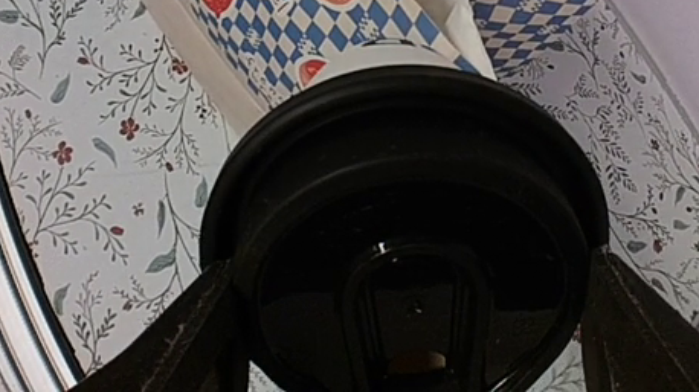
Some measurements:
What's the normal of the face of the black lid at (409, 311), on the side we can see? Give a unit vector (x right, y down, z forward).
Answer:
x=0.01, y=0.48, z=-0.88
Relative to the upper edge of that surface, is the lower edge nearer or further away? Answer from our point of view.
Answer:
Further away.
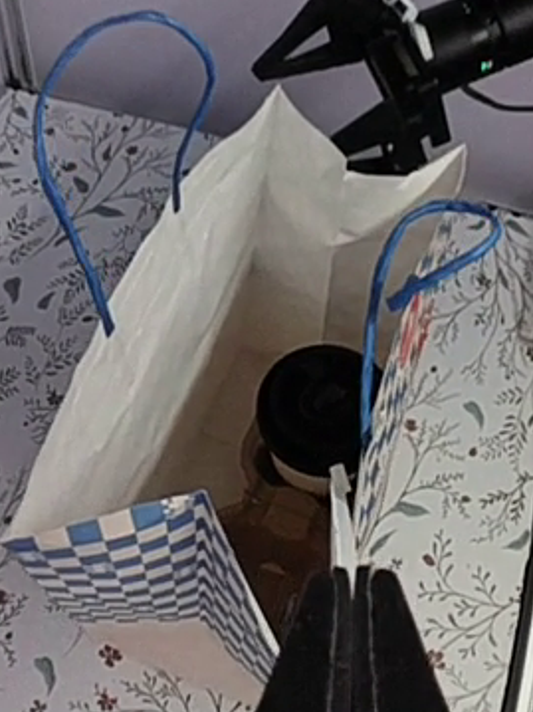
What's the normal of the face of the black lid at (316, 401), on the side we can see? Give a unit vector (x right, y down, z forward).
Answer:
x=-0.07, y=-0.47, z=-0.88
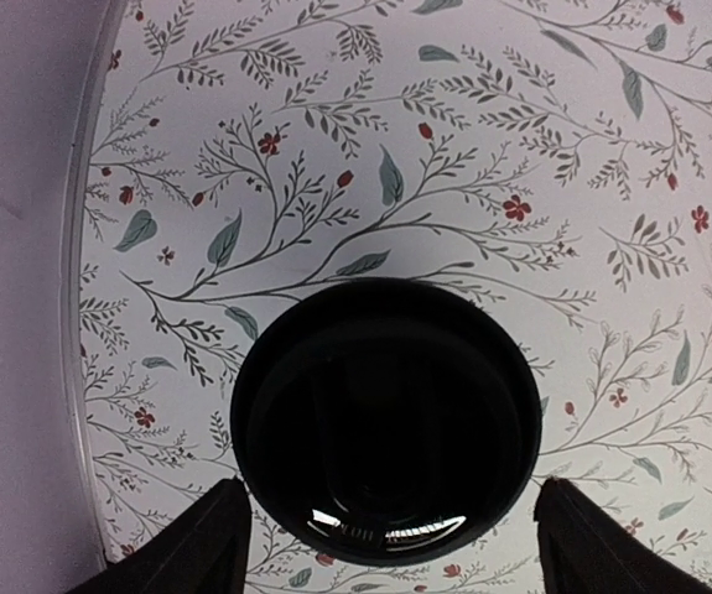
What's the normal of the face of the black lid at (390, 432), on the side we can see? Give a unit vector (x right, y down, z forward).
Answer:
x=-0.07, y=0.11, z=-0.99
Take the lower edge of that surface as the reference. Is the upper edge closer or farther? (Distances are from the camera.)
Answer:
Closer.
